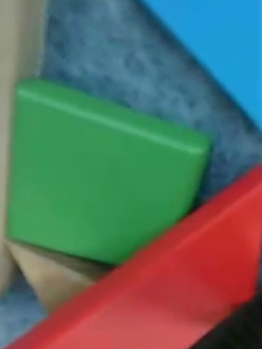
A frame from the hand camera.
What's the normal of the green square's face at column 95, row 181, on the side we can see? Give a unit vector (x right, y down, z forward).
[-0.40, 0.44, -0.80]
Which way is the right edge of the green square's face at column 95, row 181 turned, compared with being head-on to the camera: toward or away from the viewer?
Toward the viewer.
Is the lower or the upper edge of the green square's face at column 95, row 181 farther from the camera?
The lower edge.
